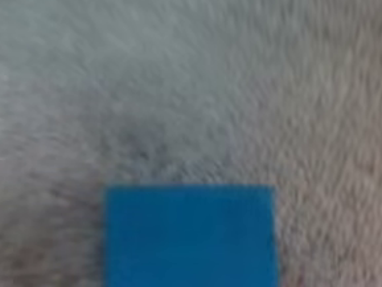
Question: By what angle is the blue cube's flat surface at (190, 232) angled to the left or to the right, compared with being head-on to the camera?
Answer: 6° right

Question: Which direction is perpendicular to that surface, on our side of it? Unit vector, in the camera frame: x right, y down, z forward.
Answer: [0.10, -0.16, -0.98]

